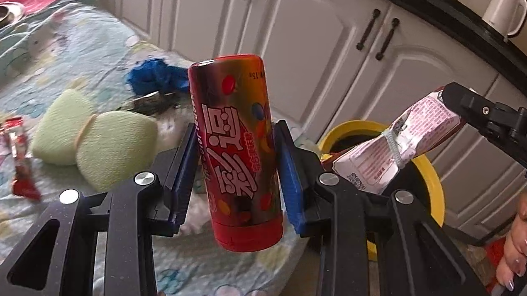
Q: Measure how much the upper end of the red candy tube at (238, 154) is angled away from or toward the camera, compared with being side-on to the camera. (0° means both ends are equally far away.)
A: 13° toward
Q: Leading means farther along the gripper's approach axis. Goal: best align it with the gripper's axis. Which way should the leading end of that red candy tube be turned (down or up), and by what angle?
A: turn it 67° down
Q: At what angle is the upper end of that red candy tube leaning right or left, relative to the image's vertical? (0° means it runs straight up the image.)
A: 6° left
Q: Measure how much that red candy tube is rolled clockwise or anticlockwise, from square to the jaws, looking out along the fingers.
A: 7° anticlockwise
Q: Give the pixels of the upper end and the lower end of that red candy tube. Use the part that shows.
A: (227, 55) and (249, 252)
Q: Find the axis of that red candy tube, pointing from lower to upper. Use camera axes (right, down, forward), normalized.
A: (-0.10, -0.98, -0.18)
